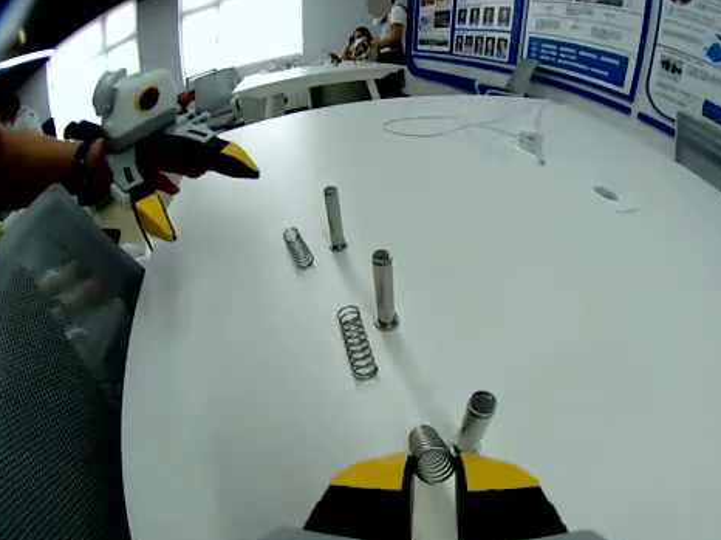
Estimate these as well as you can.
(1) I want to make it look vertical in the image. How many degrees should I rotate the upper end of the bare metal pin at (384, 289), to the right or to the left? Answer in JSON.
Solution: {"turn": "right", "degrees": 4}
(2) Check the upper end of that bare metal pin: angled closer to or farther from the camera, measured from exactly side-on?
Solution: Closer
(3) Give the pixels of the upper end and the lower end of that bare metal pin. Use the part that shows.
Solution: (381, 249) and (387, 329)
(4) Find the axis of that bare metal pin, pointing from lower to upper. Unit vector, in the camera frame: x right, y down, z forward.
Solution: (-0.10, -0.76, -0.64)
